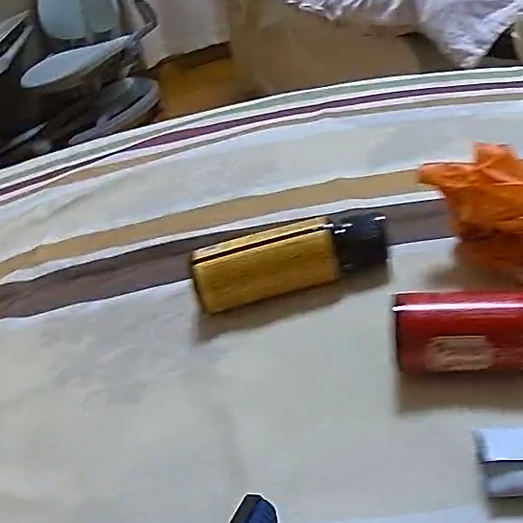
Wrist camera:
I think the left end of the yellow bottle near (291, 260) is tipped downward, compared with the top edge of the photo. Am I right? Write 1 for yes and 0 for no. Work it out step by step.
Ends: left (194, 290); right (390, 234)
Result: 1
